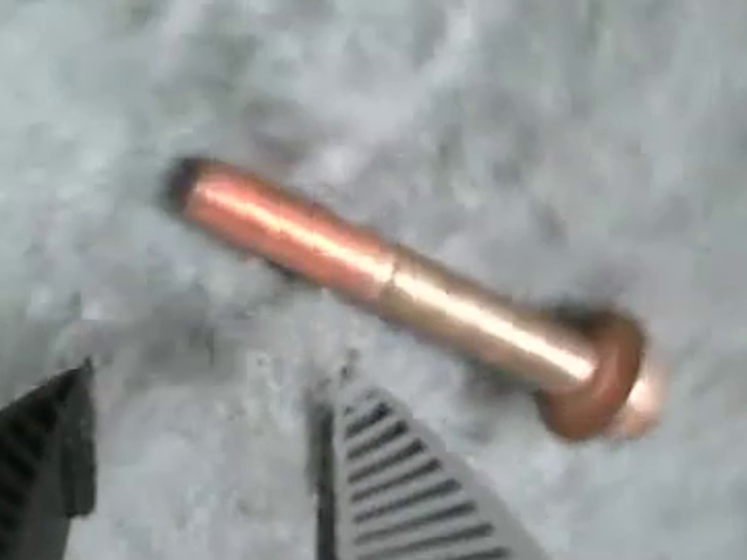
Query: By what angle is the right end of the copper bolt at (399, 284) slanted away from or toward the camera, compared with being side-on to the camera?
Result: 33° away from the camera.
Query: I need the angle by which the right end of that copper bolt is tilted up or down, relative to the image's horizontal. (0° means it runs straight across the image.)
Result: 26° down.
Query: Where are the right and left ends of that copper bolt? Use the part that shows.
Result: (661, 410) and (173, 175)
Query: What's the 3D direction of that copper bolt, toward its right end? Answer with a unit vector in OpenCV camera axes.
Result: x=0.78, y=0.38, z=0.49
